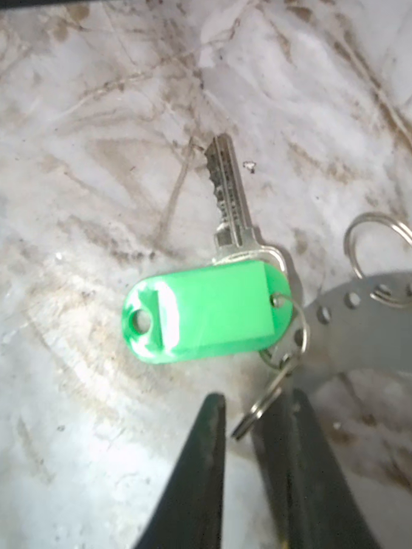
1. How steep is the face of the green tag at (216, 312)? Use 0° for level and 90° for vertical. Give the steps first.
Normal (right, down, forward): x=-0.24, y=0.04, z=-0.97
Up: x=-0.25, y=-0.01, z=-0.97
Result: 3 degrees
